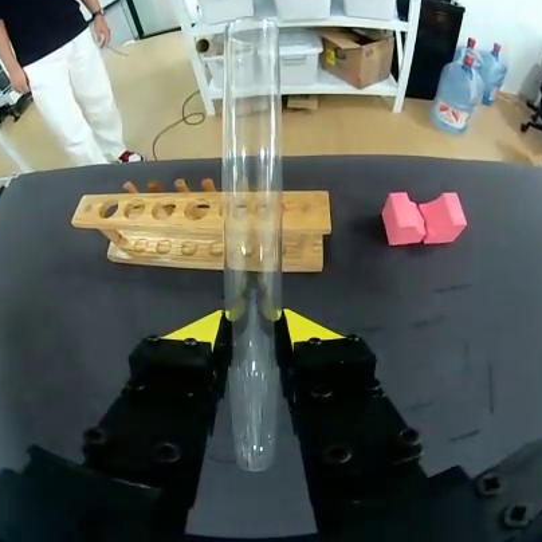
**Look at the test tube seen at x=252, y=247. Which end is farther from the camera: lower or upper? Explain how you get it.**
Ends: upper x=251, y=19; lower x=257, y=471
Axis, lower to upper (right, down, forward): [0.00, -0.96, -0.27]
Result: lower

